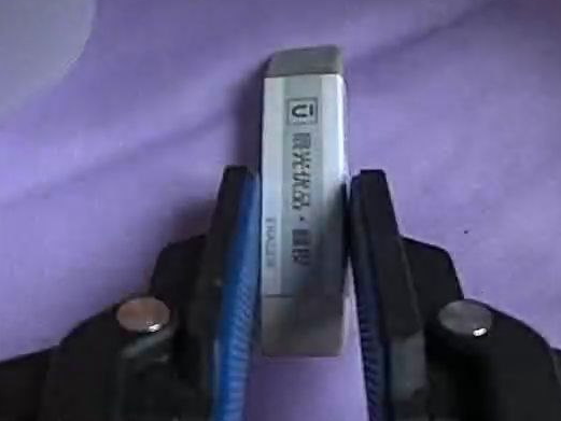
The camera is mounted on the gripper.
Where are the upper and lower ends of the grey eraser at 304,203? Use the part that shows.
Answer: 303,48 and 306,358
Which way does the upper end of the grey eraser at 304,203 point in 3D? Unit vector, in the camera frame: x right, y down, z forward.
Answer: [0.01, -0.97, 0.24]
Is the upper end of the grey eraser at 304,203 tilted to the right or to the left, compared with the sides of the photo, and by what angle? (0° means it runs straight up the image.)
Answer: To the left by 1 deg.
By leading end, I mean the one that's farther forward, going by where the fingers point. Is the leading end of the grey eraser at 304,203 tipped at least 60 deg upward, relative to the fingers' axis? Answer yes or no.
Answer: No.
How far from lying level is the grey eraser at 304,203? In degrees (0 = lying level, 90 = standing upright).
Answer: 1 deg.
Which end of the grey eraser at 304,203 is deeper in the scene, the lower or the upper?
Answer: The upper end.
